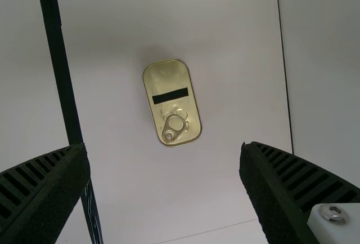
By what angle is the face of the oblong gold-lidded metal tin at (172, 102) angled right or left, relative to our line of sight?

6° right

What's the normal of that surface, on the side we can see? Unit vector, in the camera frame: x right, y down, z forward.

x=0.13, y=0.02, z=-0.99

